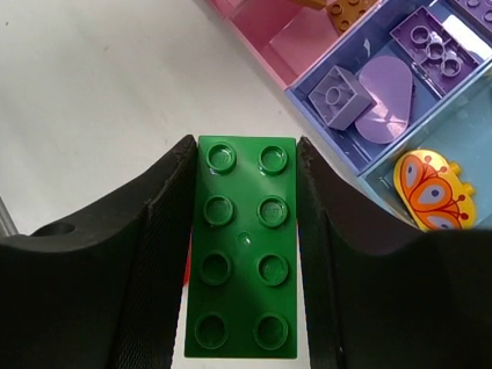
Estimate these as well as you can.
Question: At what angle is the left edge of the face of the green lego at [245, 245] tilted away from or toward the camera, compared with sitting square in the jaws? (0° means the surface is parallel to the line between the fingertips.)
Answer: 0°

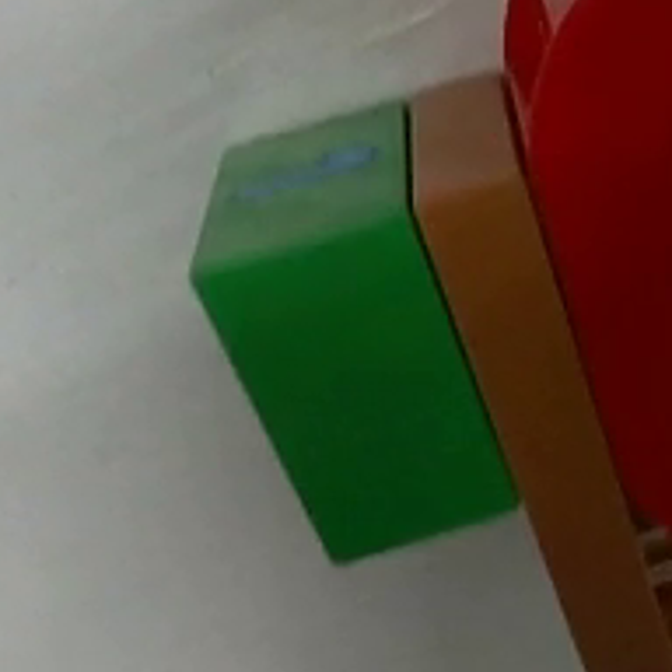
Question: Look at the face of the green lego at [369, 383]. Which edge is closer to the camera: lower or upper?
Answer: the upper edge

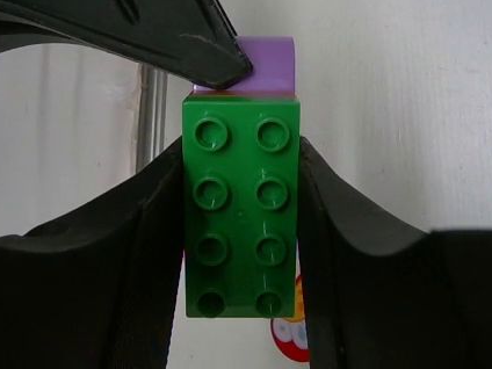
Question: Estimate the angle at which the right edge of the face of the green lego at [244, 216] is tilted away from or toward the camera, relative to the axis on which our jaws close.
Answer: toward the camera by 2°

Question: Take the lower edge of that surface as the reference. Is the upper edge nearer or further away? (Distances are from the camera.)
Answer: nearer

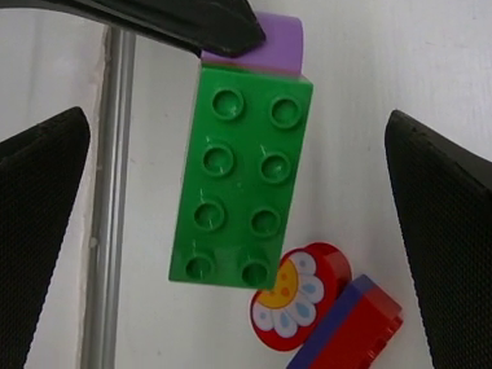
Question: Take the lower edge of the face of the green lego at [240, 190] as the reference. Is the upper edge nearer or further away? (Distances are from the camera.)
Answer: nearer

